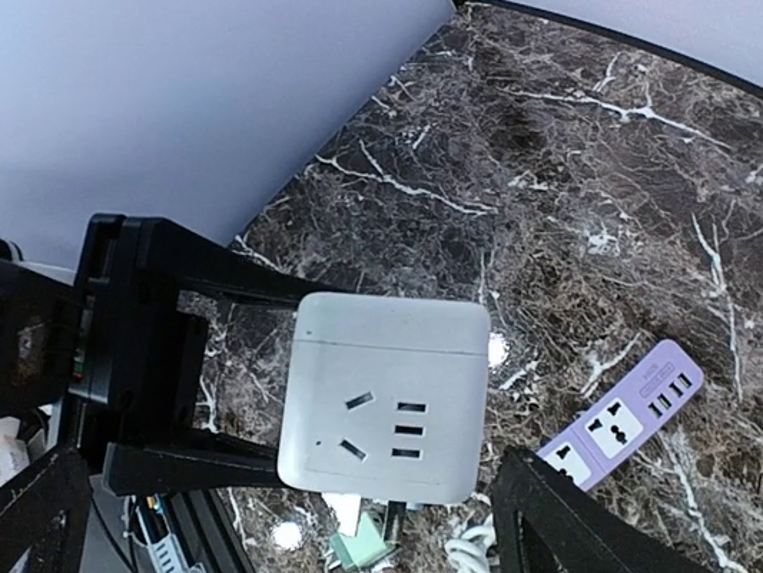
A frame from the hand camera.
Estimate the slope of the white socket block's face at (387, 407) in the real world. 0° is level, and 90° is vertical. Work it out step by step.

Normal (right, down, forward): (-0.03, -0.19, -0.98)
Up: (-0.43, -0.42, -0.80)
Result: 29°.

